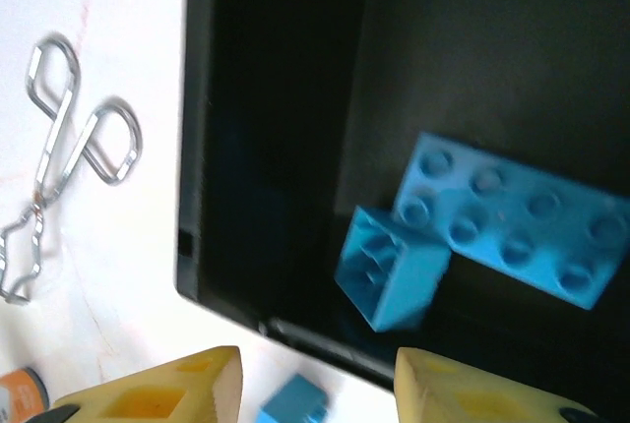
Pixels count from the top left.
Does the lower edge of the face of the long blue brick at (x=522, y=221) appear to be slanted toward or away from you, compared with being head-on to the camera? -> Away.
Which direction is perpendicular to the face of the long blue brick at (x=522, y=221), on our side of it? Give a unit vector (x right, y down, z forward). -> (-0.49, 0.15, -0.86)
